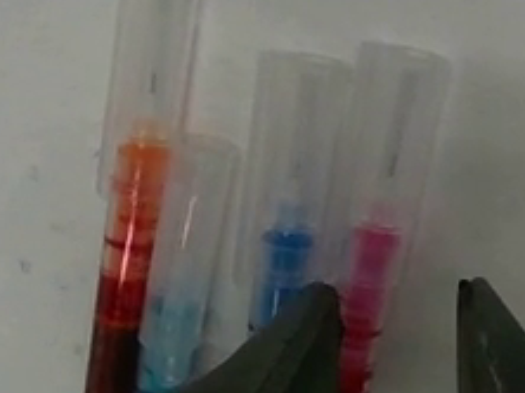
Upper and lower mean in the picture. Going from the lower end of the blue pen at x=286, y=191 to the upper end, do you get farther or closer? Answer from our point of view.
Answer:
Closer
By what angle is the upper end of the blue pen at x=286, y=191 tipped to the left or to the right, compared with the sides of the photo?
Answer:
To the right by 8 degrees
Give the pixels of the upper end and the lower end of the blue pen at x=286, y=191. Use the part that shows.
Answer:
x=306, y=53 and x=267, y=329
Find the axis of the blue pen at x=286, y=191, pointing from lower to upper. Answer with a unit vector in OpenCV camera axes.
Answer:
[0.13, -0.97, -0.22]
